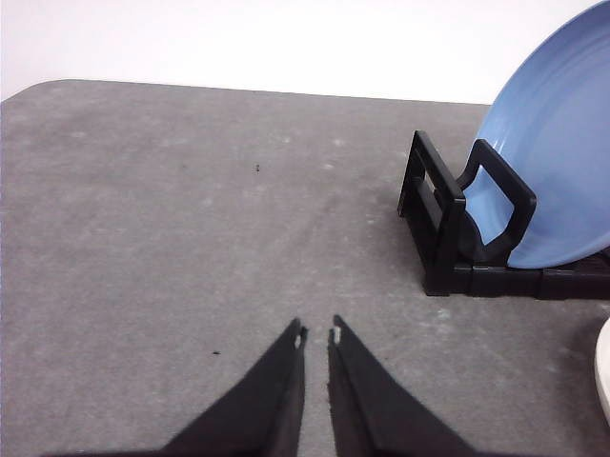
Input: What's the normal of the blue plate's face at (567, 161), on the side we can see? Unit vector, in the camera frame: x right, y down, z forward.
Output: x=-0.91, y=-0.34, z=-0.24
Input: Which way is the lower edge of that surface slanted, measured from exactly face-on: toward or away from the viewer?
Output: Toward the viewer
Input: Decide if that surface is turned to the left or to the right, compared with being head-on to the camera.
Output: To the left
